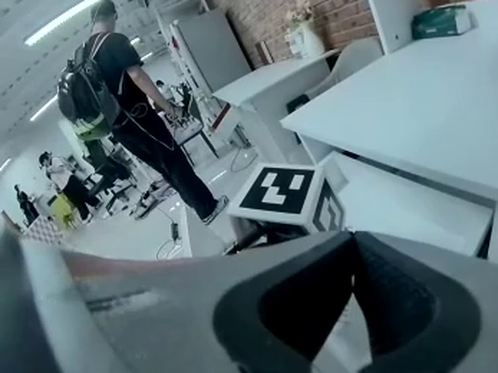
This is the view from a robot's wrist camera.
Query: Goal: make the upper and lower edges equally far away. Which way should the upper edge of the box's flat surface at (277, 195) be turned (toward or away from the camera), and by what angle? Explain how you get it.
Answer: Normal (right, down, forward): (-0.30, -0.67, -0.68)
Result: Turn it 41° toward the camera
